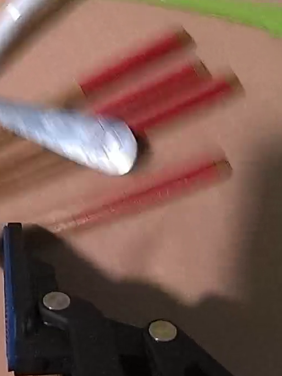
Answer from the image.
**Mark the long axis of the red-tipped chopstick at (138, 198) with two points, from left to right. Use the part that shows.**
(45, 230) and (228, 161)

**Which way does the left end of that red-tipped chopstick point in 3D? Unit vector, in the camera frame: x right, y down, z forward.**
x=-0.94, y=0.34, z=0.06

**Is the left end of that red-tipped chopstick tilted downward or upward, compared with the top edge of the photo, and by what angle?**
21° down

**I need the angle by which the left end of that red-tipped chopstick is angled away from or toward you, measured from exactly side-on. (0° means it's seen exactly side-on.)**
5° away

